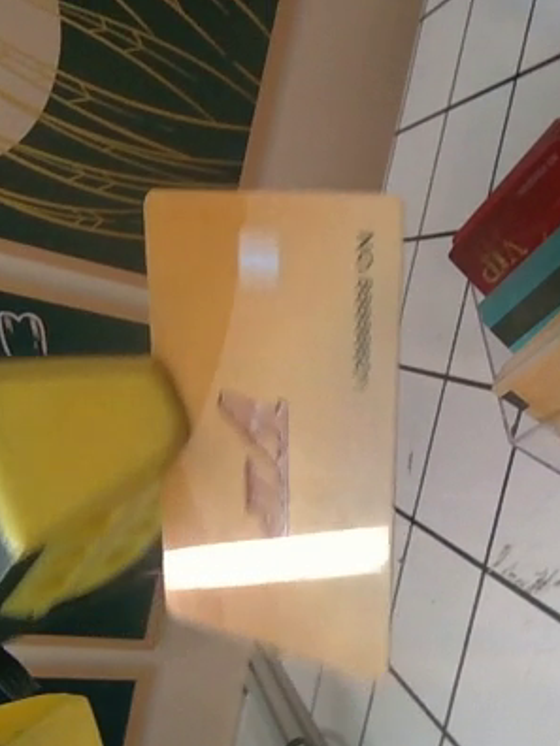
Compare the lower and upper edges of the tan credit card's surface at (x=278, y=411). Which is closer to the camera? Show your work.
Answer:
Normal (right, down, forward): x=-0.59, y=0.10, z=-0.80
Result: upper
